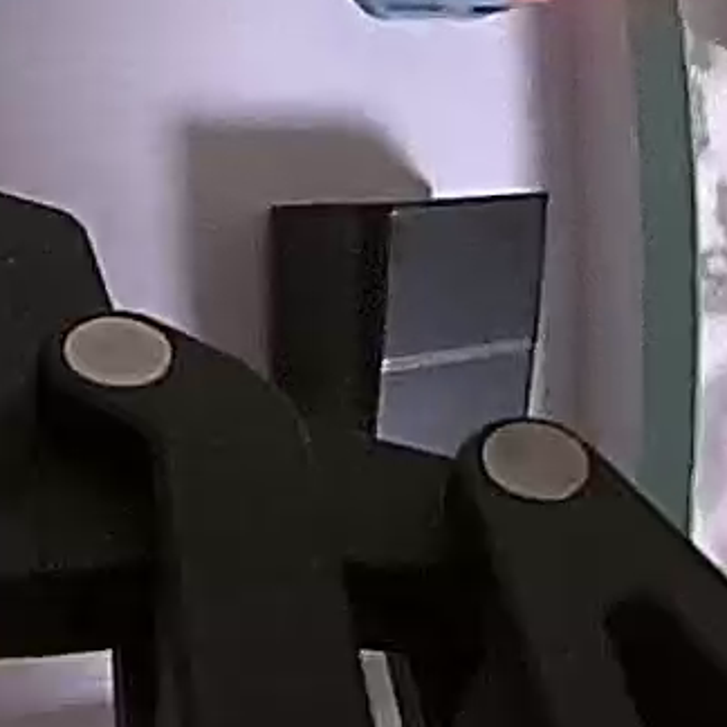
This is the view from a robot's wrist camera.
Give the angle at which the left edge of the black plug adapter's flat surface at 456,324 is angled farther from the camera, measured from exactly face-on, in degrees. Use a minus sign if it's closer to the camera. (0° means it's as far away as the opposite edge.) -41
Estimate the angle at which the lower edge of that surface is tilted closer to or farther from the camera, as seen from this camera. Farther by 4°.
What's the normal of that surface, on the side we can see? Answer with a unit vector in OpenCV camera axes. [0.61, 0.09, -0.79]
